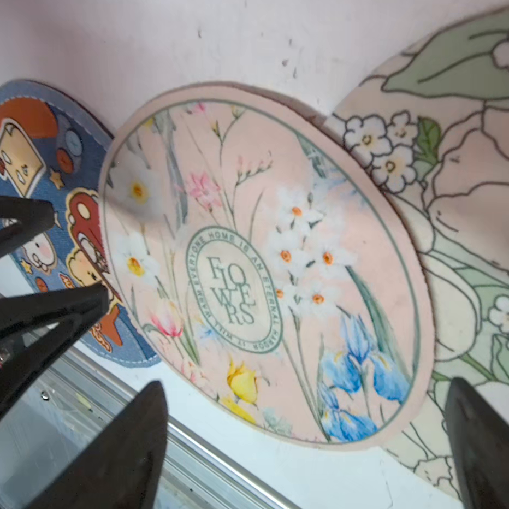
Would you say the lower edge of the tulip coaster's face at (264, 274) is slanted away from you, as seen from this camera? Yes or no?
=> yes
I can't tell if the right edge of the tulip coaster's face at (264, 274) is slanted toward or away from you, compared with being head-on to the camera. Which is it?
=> toward
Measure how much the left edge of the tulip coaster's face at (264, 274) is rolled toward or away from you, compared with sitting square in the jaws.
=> away by 26°
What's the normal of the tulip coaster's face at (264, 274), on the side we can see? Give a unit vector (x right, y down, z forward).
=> x=-0.56, y=0.46, z=-0.69
